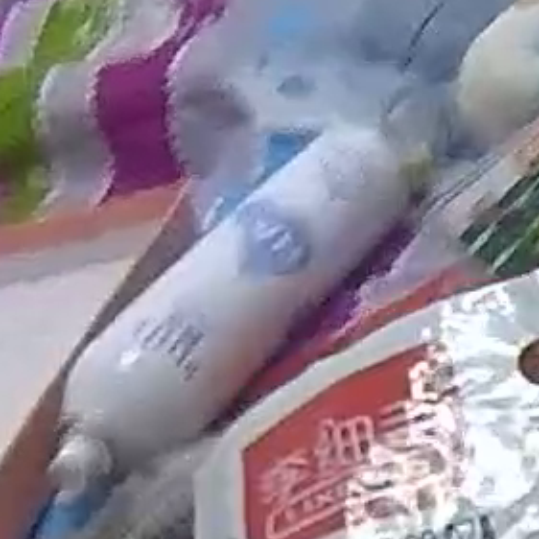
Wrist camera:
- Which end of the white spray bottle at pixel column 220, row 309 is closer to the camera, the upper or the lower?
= Lower.
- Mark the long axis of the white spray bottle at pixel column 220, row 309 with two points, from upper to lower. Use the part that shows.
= column 392, row 138 and column 57, row 488
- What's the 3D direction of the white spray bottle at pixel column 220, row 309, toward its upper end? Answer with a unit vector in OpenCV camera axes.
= x=0.53, y=-0.54, z=0.66
